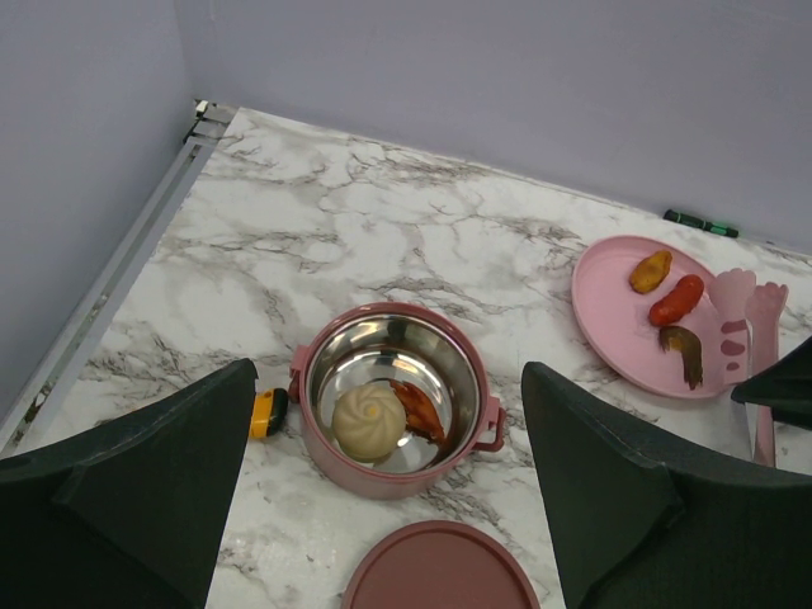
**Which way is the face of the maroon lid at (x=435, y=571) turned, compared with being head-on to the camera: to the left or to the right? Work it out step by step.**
Normal (right, down, forward): [0.14, -0.53, -0.84]
Result: to the right

